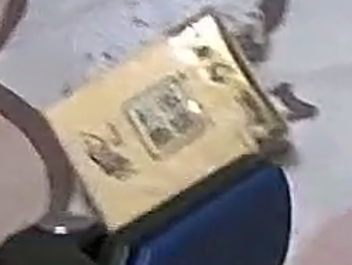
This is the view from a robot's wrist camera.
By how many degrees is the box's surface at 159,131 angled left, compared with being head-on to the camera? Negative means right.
8
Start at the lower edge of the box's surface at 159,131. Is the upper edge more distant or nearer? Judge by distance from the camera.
more distant
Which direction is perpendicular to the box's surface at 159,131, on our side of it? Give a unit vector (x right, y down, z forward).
[-0.12, -0.26, -0.96]
